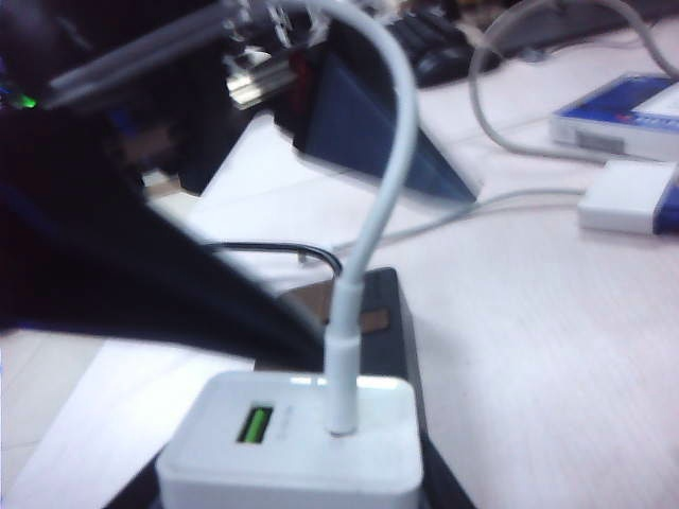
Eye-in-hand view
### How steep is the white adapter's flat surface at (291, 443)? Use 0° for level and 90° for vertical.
19 degrees

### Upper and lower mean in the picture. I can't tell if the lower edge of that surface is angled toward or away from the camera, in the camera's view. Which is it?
Toward

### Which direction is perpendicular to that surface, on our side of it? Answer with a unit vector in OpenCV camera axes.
x=-0.02, y=-0.92, z=-0.39

